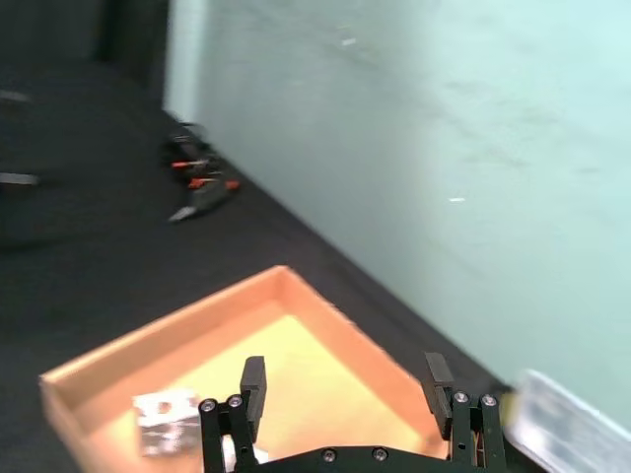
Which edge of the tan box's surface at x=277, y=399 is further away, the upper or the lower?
the upper edge
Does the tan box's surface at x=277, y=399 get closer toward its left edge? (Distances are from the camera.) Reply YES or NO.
YES
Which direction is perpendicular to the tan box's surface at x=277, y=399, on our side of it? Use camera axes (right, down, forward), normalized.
[0.35, -0.76, -0.55]
